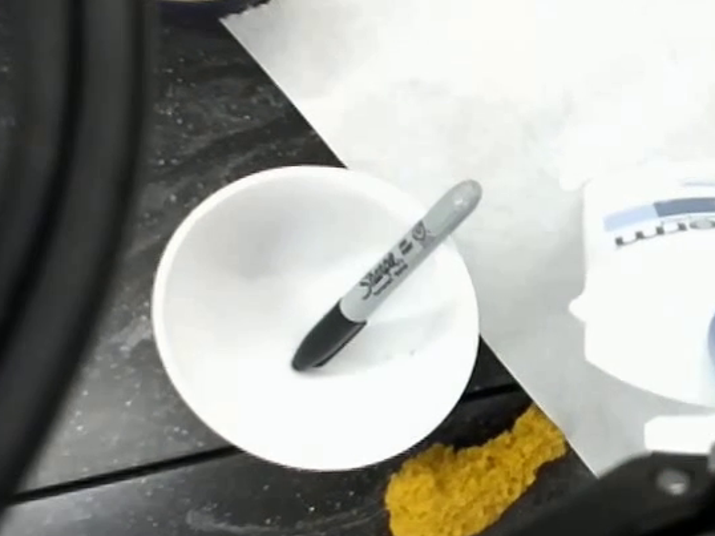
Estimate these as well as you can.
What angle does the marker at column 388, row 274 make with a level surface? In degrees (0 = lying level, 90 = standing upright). 28 deg
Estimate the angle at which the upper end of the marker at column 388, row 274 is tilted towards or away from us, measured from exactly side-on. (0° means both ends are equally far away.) 47 deg towards
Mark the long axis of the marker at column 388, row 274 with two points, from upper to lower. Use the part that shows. column 476, row 181 and column 296, row 371
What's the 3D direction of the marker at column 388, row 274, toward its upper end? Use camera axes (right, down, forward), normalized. [0.45, -0.51, -0.73]
